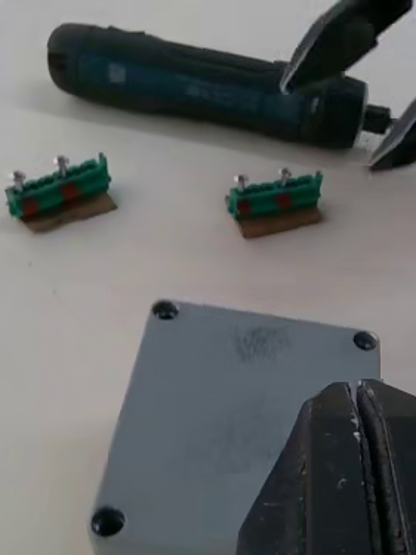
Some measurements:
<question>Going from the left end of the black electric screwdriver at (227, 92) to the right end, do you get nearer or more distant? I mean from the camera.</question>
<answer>nearer</answer>
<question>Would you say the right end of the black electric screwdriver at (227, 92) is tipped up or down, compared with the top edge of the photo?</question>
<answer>down</answer>
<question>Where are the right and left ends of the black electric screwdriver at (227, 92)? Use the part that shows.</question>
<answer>(389, 130) and (47, 52)</answer>
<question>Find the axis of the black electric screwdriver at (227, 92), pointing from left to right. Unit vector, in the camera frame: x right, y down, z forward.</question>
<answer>(0.96, 0.22, -0.17)</answer>
